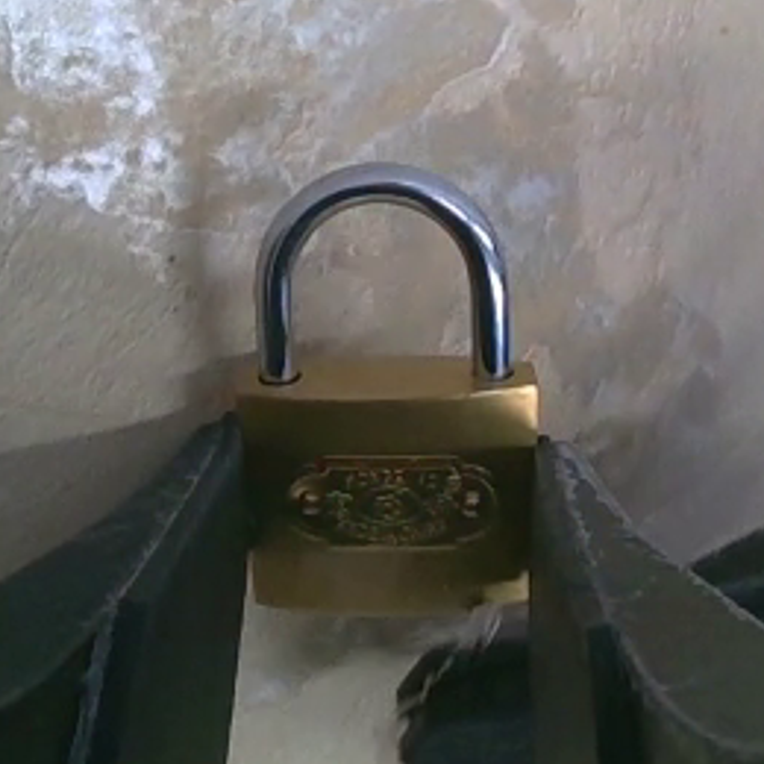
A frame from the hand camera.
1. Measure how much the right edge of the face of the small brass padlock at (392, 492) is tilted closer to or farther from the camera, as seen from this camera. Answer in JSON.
{"direction": "closer", "degrees": 5}
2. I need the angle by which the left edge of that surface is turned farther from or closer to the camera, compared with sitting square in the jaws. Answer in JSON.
{"direction": "farther", "degrees": 2}
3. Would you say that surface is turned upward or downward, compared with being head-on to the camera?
Down.
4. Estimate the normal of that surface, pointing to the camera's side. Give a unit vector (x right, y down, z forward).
x=-0.08, y=0.44, z=-0.89
